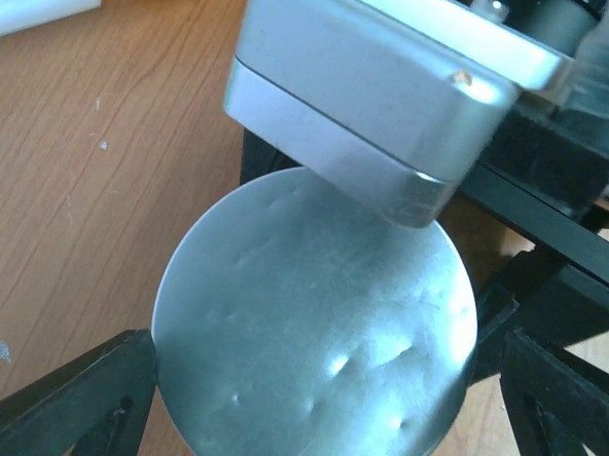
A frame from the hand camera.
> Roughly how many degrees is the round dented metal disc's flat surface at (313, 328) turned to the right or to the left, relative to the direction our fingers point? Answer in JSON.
{"direction": "none", "degrees": 0}
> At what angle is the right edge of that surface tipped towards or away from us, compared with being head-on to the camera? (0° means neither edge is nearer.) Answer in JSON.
{"direction": "towards", "degrees": 2}
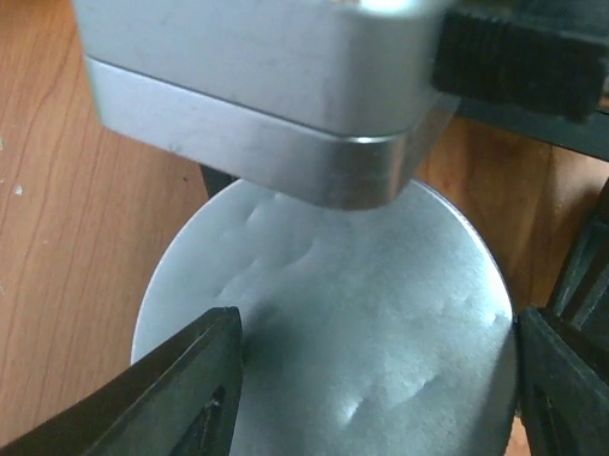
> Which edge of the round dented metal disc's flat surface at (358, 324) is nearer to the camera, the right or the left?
right
